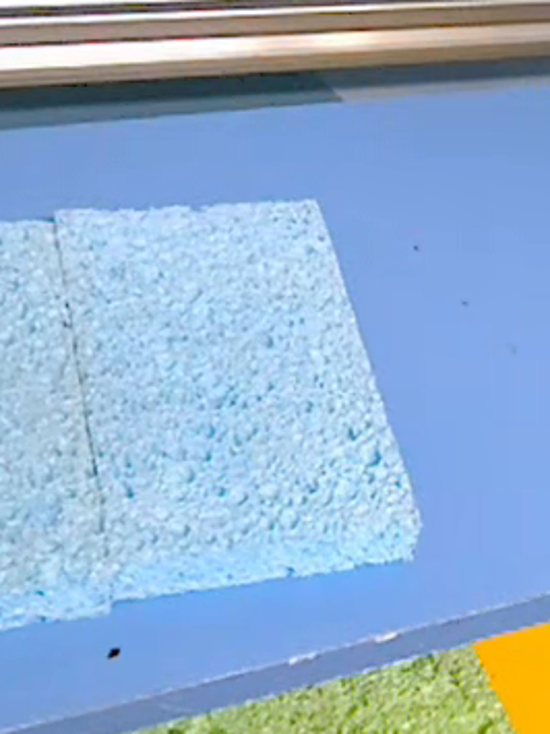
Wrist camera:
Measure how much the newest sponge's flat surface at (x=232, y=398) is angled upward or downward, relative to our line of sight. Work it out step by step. Normal (right, down, forward): x=0.09, y=-0.70, z=-0.71
Result: up by 44 degrees
